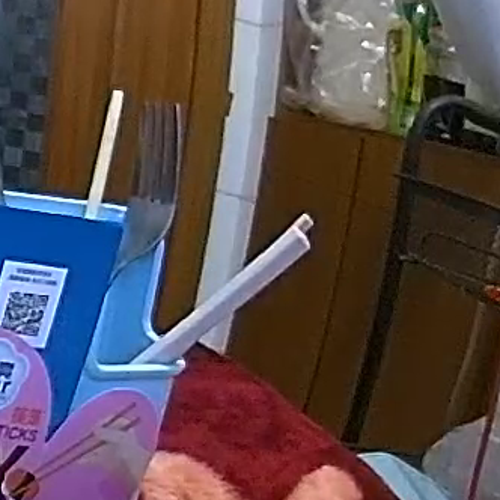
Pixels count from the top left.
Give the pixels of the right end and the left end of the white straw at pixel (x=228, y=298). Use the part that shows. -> (x=315, y=223) and (x=138, y=371)
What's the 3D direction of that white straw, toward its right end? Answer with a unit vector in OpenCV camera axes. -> x=0.77, y=-0.62, z=-0.15
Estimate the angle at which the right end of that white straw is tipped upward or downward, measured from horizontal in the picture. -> upward by 40 deg
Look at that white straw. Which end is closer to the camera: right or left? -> the right end
